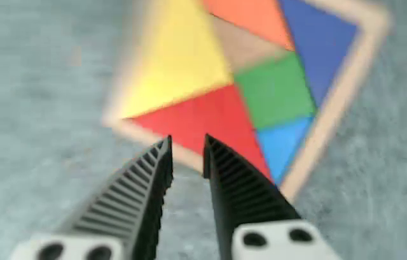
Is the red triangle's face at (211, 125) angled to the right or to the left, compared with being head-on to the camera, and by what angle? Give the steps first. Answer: Normal (right, down, forward): [-0.19, 0.27, -0.94]
Result: To the left by 10°.
